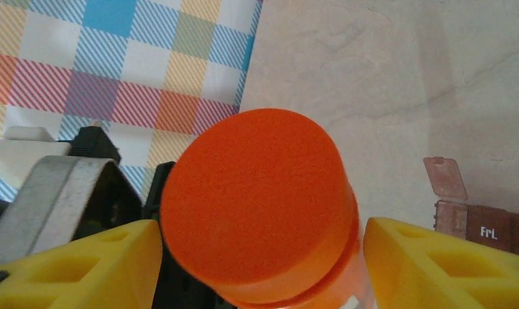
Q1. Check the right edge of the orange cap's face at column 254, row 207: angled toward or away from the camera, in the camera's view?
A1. toward

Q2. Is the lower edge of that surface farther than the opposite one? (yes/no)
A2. no

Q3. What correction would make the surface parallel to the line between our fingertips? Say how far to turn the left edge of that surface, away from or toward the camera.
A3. turn it toward the camera by 12 degrees

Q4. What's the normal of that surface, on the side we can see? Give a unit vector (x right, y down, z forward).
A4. (-0.22, -0.50, -0.84)

